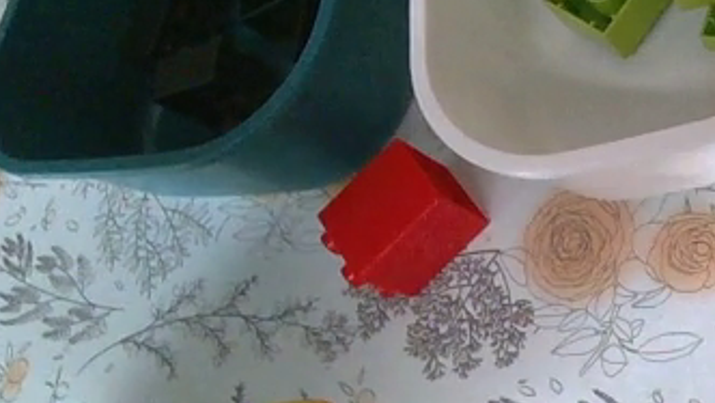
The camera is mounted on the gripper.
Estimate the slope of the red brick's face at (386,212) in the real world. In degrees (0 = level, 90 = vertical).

1 deg.

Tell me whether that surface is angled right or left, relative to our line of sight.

Left.

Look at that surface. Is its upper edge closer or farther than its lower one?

Farther.

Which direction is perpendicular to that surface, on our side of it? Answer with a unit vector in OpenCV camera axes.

(-0.61, -0.28, -0.74)

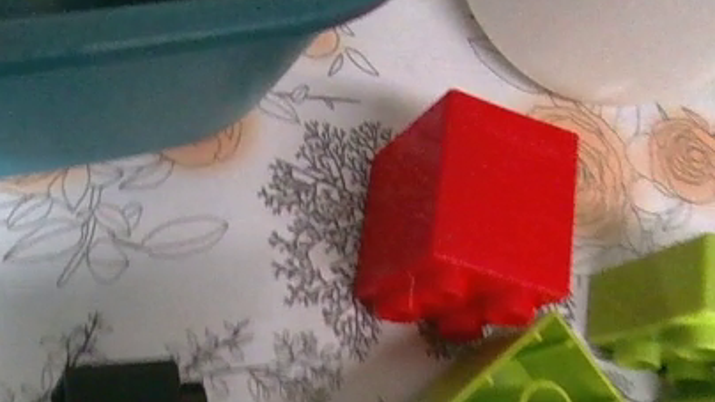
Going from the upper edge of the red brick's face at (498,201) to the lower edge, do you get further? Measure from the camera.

Nope.

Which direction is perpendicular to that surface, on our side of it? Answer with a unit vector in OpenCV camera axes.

(0.46, -0.37, -0.81)

